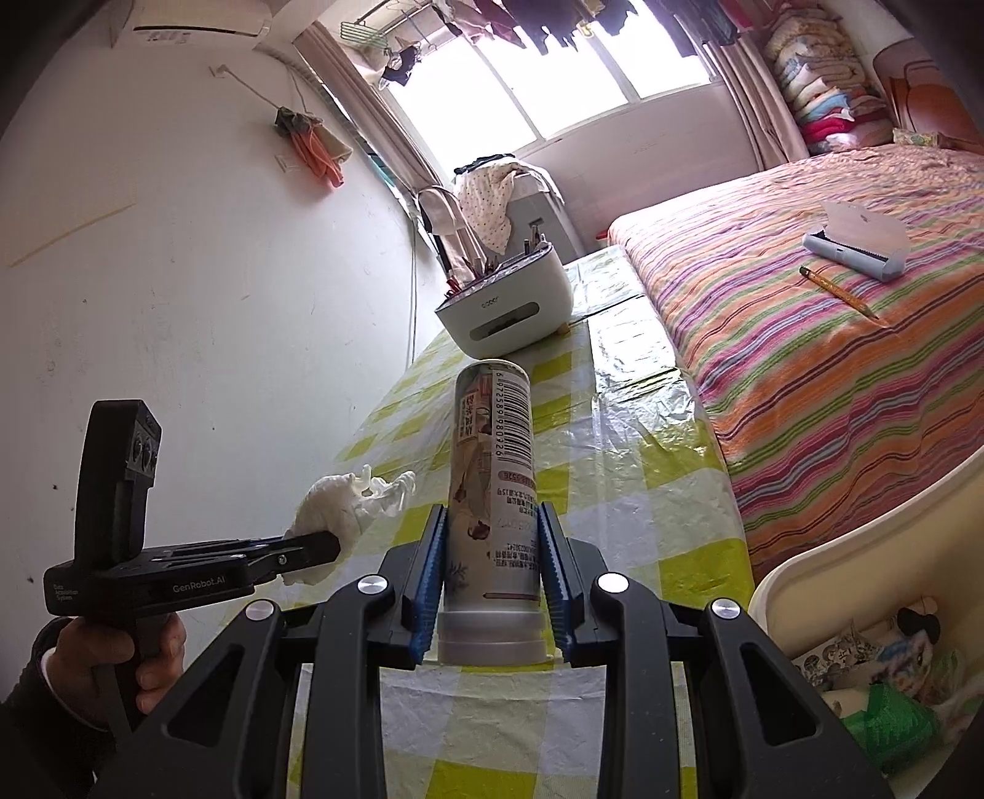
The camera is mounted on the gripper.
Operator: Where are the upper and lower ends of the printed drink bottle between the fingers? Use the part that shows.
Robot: <496, 359> and <489, 667>
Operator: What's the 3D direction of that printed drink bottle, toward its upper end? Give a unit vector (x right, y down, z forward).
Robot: x=0.02, y=-0.81, z=0.59
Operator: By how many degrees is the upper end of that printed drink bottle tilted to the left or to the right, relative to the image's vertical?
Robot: 1° to the right
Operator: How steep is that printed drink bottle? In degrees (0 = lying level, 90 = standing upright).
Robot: 24°
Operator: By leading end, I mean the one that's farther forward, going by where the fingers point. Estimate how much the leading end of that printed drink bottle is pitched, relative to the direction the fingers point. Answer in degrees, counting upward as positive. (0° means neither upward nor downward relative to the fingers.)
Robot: 42
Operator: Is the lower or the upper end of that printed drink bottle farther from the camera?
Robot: the upper end
